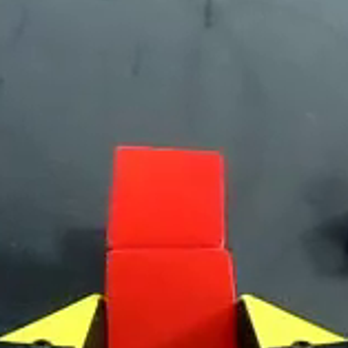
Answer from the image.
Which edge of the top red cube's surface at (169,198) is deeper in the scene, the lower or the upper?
Upper.
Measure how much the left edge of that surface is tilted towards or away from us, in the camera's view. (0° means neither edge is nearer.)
4° towards.
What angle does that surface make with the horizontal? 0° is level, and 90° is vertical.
3°.
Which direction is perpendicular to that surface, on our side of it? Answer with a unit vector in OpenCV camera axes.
(0.07, -0.48, -0.87)
